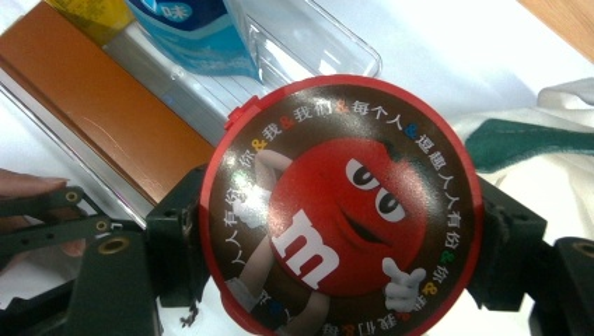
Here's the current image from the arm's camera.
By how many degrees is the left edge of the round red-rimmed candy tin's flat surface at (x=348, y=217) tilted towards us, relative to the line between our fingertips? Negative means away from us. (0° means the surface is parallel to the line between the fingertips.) -2
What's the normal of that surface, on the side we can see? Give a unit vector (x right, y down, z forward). [-0.03, 0.04, -1.00]
